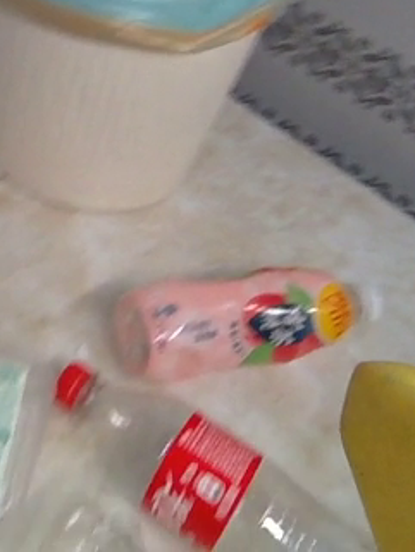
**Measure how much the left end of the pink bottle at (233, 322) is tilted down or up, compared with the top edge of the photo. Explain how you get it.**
Ends: left (116, 344); right (358, 297)
Result: Down by 11°.

